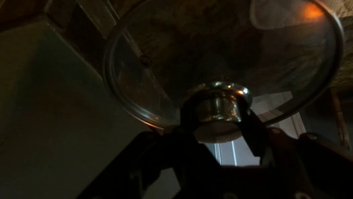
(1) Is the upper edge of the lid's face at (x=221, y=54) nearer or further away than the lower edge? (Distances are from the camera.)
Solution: nearer
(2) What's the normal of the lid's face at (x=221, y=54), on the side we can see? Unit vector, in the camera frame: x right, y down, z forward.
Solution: [-0.03, 0.77, -0.63]
